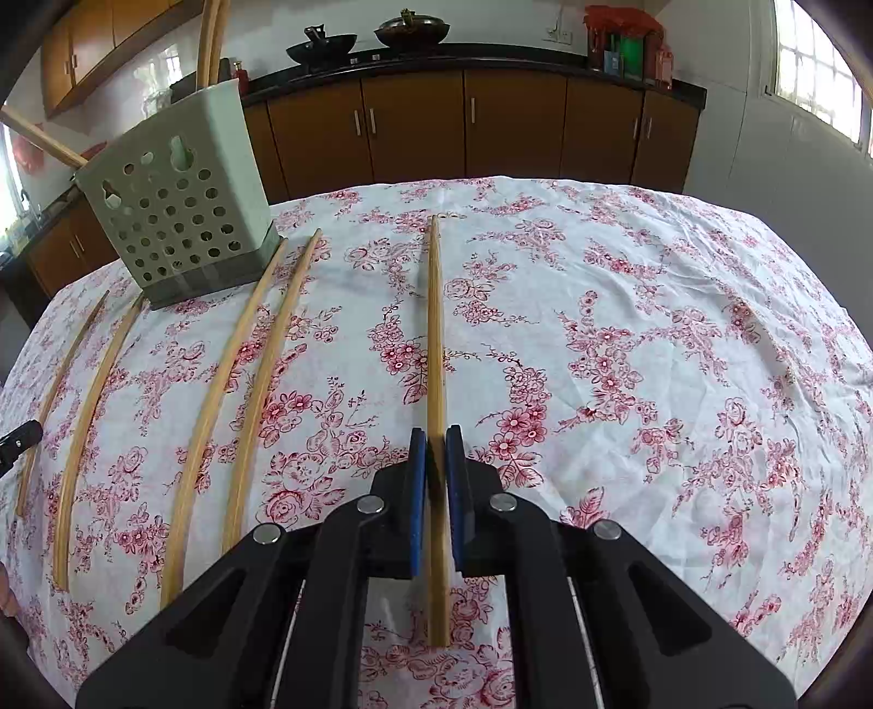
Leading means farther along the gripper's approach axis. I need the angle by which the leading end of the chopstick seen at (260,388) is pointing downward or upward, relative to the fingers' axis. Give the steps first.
Ends: upper (319,228); lower (229,554)
Axis, lower to upper (right, down, forward): x=-0.05, y=-0.77, z=0.64
Fingers: x=0.00, y=-0.26, z=0.97
Result: 36° up.
